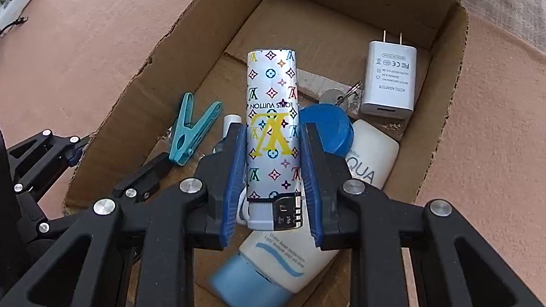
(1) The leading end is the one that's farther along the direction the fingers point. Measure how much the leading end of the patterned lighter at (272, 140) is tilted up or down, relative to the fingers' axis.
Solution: 52 degrees up.
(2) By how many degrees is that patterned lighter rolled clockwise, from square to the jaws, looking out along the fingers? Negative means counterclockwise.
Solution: -2
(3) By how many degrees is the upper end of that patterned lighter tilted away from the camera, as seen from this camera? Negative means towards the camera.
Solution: 7
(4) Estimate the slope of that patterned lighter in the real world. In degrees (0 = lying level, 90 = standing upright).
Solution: 5 degrees.
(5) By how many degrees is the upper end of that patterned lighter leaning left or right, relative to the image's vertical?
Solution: 2 degrees left.
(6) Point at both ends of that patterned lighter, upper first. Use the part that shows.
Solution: (270, 49) and (275, 230)
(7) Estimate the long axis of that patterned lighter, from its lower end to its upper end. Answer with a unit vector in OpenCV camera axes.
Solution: [-0.03, -1.00, 0.07]
